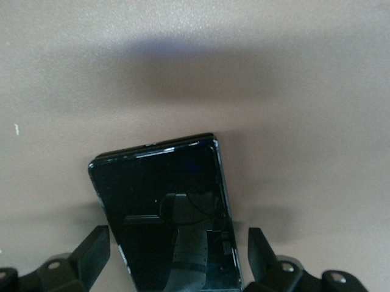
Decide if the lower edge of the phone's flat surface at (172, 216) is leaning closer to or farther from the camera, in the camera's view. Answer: farther
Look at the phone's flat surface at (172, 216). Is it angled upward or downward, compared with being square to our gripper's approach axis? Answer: down
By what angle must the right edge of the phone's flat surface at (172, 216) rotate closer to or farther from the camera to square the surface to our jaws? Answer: turn it 1 degree farther from the camera
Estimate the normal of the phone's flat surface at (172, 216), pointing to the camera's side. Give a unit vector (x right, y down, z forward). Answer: (-0.01, 0.32, -0.95)
